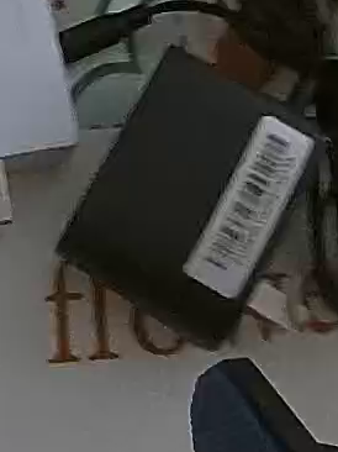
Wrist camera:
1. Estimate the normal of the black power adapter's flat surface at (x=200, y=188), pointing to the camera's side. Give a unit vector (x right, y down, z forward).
[0.11, -0.14, -0.98]
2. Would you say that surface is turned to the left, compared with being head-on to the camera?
No
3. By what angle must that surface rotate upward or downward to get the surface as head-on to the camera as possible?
Turn it down by 11°
